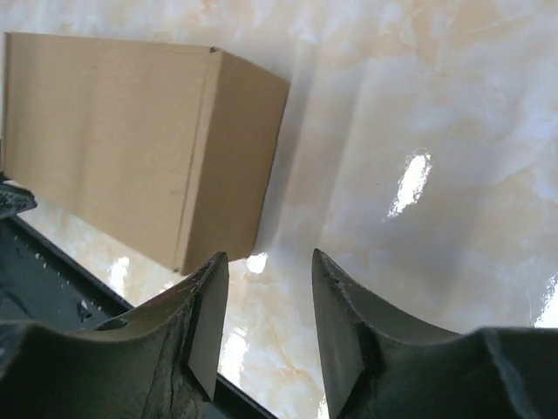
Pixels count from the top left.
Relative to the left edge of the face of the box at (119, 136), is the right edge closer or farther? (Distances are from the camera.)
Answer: closer
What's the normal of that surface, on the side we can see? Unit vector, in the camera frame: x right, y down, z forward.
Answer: (-0.54, 0.09, -0.84)
